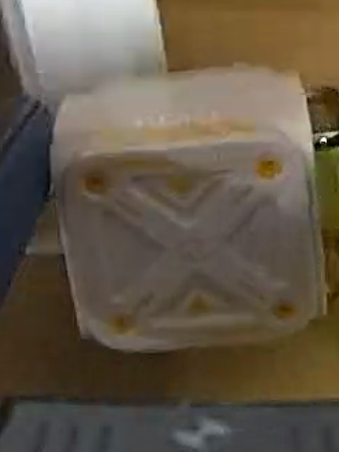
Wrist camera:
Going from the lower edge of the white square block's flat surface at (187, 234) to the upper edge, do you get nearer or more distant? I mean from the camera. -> nearer
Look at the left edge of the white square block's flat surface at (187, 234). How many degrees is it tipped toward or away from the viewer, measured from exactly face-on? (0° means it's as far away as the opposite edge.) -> 2° toward
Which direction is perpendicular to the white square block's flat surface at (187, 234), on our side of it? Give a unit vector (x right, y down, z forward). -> (0.02, 0.37, -0.93)
